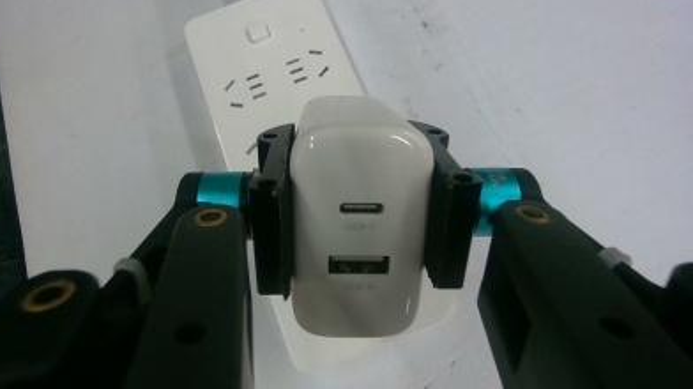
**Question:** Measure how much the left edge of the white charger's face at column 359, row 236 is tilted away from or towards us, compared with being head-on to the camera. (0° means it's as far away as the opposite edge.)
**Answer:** 5° towards us

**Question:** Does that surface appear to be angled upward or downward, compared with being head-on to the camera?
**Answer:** downward

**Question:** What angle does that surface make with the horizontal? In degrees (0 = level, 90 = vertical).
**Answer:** 30°

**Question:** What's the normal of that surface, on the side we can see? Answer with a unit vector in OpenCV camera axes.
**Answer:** x=0.05, y=0.32, z=-0.95

